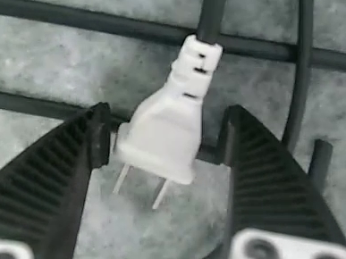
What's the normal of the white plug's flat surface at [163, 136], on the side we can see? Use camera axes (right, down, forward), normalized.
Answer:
x=-0.06, y=0.43, z=-0.90
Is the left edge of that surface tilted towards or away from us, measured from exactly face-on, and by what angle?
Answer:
Away from us by 6 deg
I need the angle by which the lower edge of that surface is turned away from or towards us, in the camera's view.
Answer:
Away from us by 27 deg
